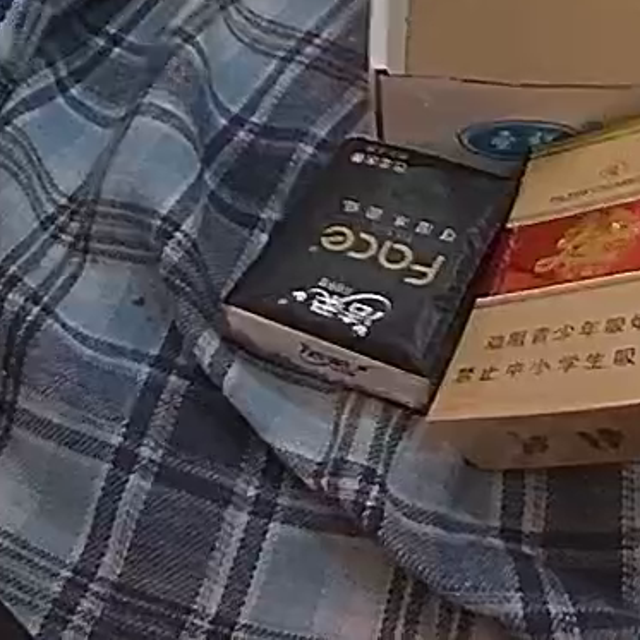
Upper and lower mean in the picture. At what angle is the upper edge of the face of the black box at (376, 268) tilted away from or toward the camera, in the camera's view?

36° away

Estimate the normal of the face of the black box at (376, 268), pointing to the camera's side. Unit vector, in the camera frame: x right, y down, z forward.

[-0.07, -0.55, -0.83]

